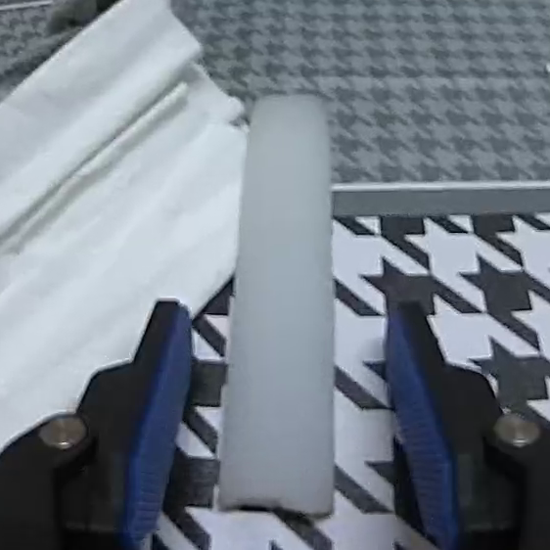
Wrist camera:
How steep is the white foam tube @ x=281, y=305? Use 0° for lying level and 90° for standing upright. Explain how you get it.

Ends: upper x=292, y=95; lower x=271, y=514
Axis, lower to upper (right, down, forward): x=0.05, y=-0.88, z=0.48
Up: x=-0.08, y=-0.51, z=-0.86
Result: 2°

